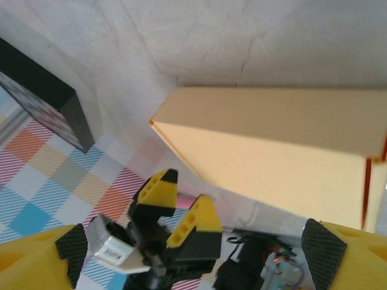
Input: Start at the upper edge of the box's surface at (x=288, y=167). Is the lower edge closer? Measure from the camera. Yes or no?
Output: No
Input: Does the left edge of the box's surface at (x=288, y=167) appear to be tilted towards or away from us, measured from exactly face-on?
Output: Away
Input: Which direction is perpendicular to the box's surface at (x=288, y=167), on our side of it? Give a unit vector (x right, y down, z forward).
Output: [-0.51, 0.77, -0.37]
